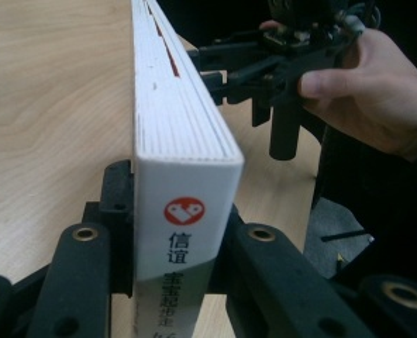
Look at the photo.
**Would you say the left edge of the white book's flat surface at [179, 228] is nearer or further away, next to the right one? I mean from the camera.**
Nearer

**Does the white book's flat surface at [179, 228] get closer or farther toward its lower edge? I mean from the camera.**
Farther

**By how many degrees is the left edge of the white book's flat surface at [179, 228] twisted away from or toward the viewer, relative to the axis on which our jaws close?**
1 degree away

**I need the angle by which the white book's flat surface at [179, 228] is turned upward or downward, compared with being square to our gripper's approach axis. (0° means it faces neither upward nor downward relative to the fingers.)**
16 degrees down

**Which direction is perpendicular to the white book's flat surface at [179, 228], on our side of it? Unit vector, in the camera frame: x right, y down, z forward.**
(0.21, 0.55, -0.81)

